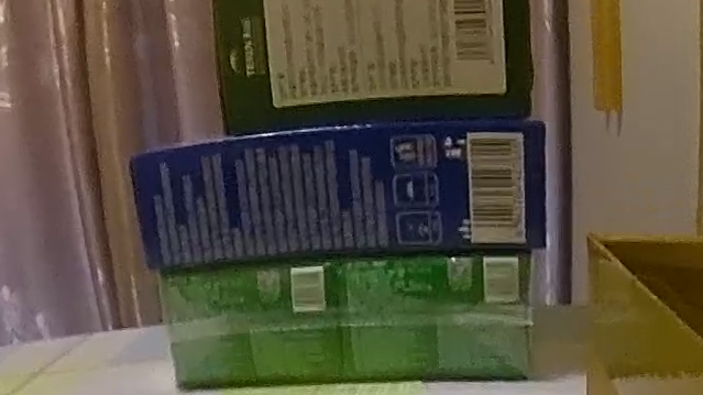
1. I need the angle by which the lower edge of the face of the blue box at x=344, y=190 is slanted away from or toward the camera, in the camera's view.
8° away from the camera.
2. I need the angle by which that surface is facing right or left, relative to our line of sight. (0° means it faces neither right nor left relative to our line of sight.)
10° left.
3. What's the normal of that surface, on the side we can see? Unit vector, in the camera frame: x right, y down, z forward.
(-0.17, 0.14, -0.98)
